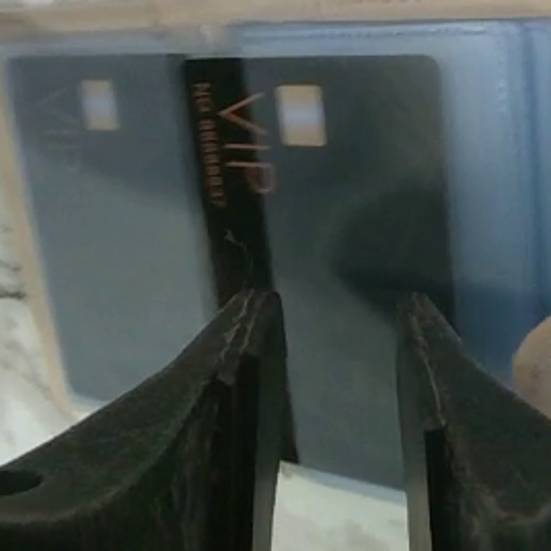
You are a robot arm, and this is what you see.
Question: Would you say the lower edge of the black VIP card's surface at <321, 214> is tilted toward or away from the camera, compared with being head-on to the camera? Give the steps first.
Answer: Normal (right, down, forward): (-0.57, 0.36, -0.74)
Result: away

